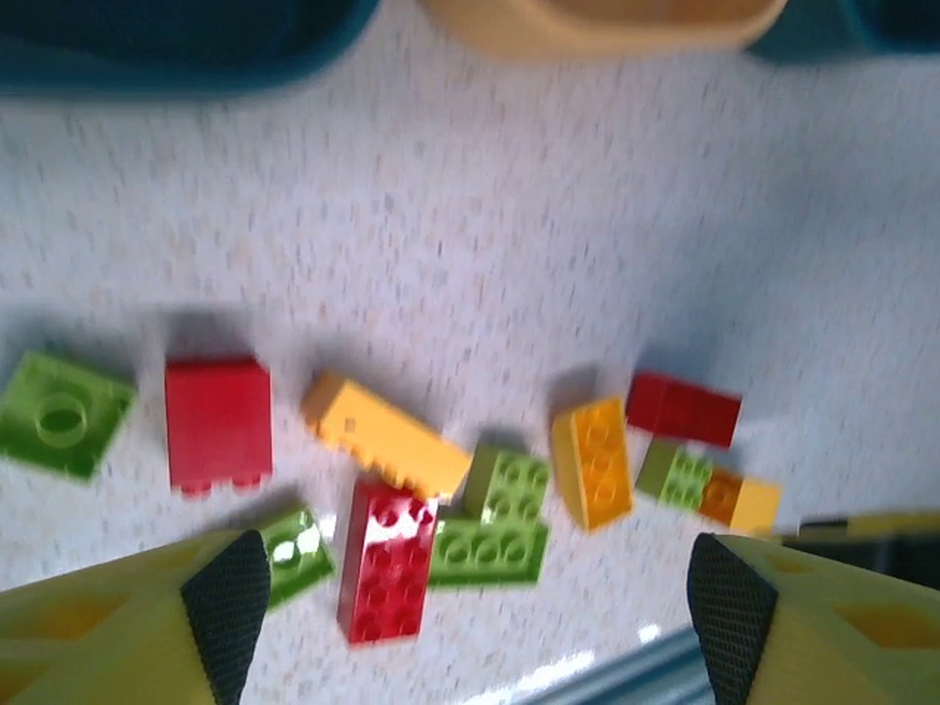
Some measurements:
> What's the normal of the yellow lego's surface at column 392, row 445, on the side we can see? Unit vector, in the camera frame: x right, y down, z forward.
x=0.47, y=0.14, z=-0.87
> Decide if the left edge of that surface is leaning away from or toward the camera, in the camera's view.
Toward.
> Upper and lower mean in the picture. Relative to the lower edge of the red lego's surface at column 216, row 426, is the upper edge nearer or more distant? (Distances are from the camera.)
Nearer.
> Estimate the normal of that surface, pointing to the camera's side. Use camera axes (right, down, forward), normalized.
x=0.46, y=0.14, z=-0.87
